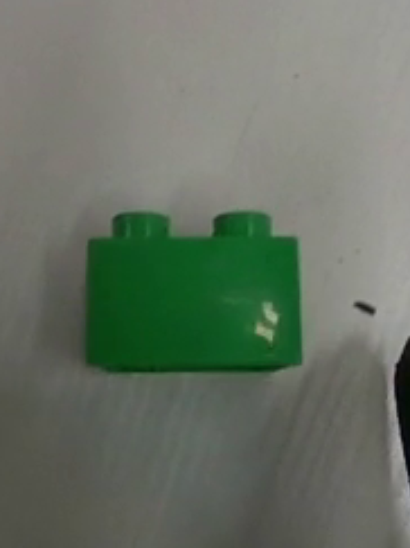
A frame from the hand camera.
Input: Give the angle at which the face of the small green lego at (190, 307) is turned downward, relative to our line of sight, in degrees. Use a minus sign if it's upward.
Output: -4
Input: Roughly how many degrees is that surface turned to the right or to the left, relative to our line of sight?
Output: 3 degrees right
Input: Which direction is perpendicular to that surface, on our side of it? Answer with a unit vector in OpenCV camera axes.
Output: [0.07, -0.11, -0.99]
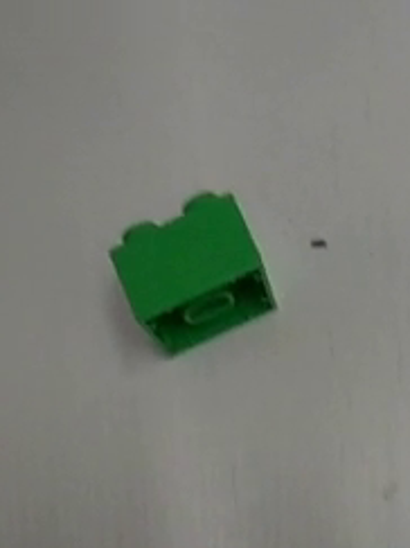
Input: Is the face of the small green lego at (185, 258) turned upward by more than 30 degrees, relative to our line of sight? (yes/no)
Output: no
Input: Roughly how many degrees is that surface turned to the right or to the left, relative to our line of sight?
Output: 10 degrees left
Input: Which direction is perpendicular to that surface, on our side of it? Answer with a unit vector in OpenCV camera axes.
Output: [-0.14, -0.34, -0.93]
